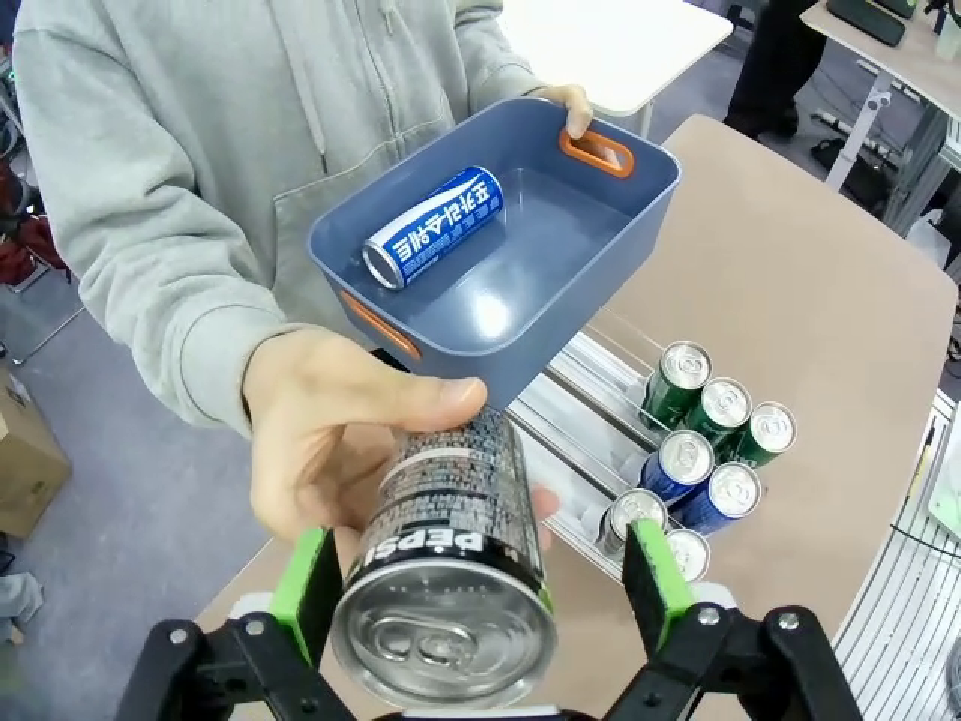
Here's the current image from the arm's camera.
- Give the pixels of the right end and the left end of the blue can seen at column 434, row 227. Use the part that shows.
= column 496, row 180 and column 373, row 275
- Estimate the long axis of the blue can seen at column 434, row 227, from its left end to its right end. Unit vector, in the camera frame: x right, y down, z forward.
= (0.67, -0.65, 0.36)
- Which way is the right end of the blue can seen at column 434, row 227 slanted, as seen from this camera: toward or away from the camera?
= Away
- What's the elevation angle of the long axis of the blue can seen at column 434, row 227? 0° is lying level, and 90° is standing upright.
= 3 degrees
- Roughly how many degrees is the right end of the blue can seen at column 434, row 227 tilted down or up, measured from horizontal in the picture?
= 38 degrees up
